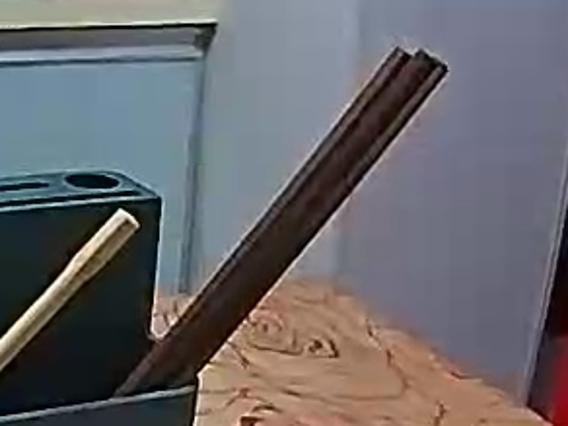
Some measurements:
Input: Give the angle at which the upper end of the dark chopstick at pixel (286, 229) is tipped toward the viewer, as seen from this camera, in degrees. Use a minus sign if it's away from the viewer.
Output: 2
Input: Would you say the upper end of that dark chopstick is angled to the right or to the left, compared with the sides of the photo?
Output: Right.
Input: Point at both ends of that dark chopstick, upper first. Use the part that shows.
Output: (429, 51) and (136, 403)
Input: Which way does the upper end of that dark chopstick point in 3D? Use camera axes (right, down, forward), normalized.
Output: [0.65, -0.76, -0.02]
